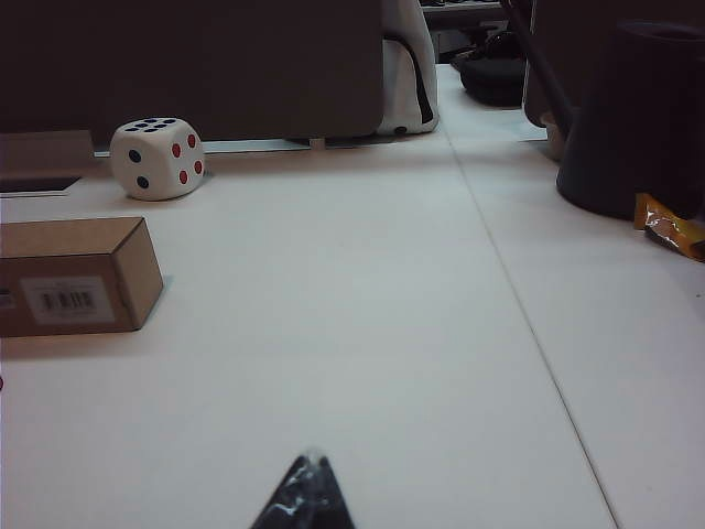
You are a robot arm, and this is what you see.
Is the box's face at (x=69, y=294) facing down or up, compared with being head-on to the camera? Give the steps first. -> Normal (right, down, forward): (-0.01, 0.46, -0.89)
Result: down
